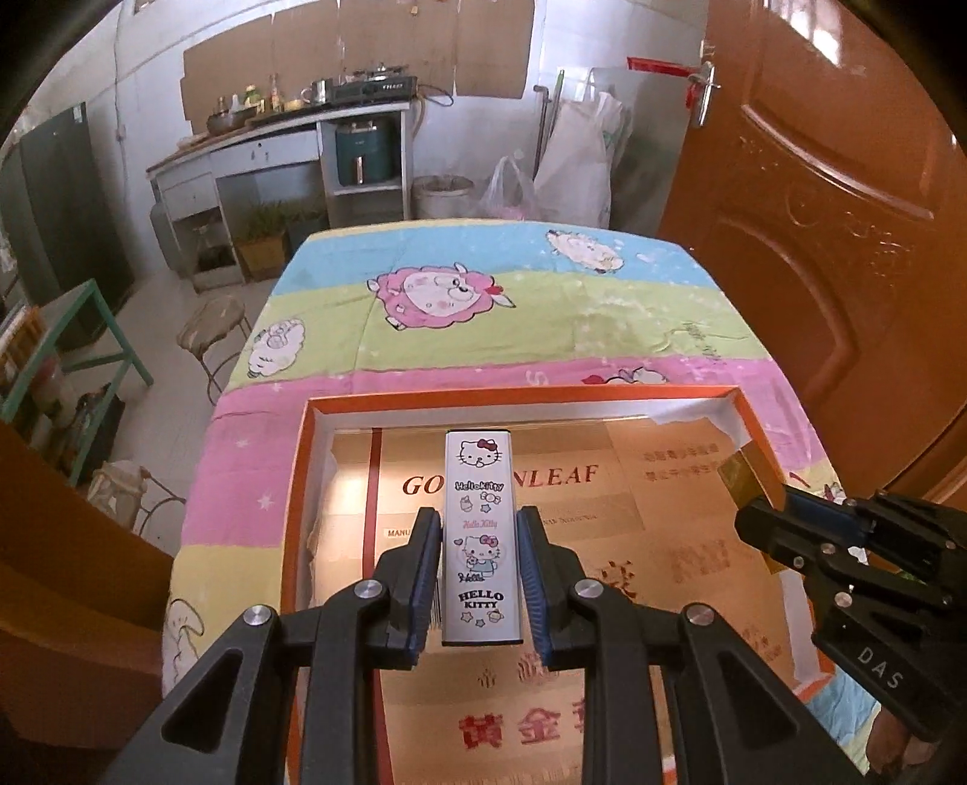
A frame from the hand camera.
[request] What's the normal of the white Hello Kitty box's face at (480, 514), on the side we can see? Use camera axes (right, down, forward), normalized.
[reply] (0.07, -0.68, -0.73)
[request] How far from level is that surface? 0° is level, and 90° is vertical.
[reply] 1 deg.
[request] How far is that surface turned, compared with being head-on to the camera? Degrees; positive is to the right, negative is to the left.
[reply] 4
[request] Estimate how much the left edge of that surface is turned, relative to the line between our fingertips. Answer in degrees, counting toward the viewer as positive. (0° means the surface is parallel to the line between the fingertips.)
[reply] 3
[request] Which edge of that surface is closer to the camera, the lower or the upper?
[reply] Lower.
